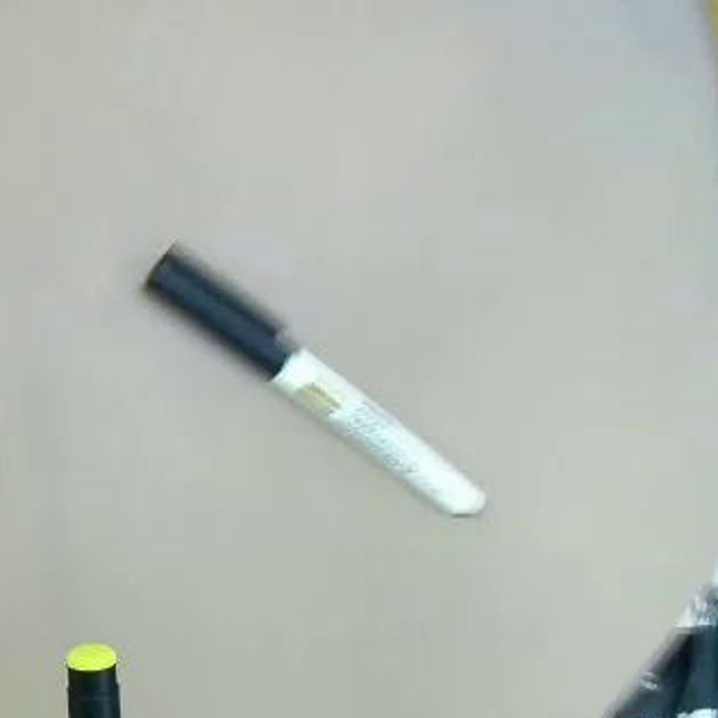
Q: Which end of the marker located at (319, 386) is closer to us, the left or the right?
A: left
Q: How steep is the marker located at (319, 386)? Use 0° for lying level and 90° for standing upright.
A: 4°
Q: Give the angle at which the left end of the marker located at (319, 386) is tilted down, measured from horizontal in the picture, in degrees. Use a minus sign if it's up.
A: -39
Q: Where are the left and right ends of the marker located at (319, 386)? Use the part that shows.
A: (156, 263) and (474, 518)
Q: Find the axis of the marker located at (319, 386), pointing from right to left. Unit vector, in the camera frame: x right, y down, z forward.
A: x=-0.70, y=-0.59, z=-0.40
